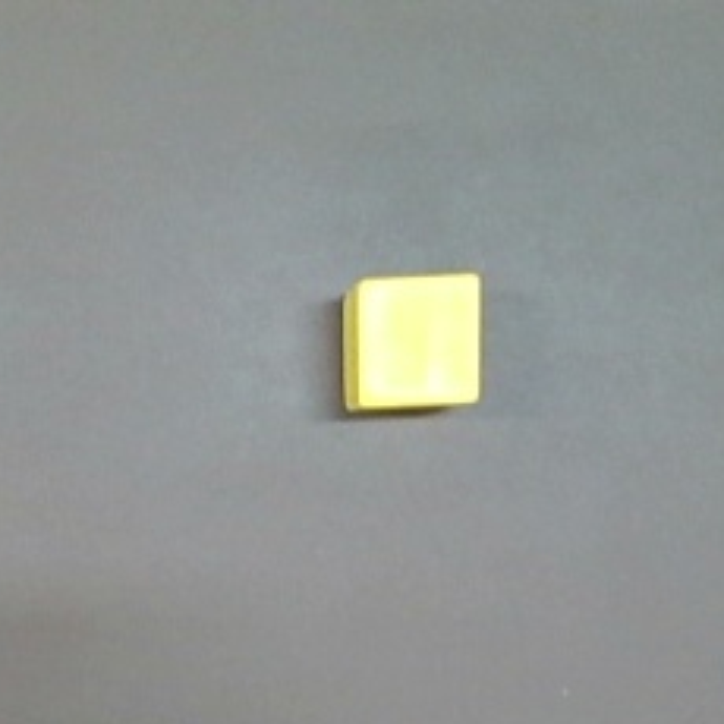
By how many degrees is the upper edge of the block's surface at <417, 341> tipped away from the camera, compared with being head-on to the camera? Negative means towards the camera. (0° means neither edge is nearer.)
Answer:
3
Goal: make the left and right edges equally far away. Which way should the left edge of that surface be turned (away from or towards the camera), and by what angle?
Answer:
Turn it 7° away from the camera.
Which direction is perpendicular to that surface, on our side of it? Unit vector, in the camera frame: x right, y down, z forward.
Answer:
x=0.07, y=-0.04, z=-1.00
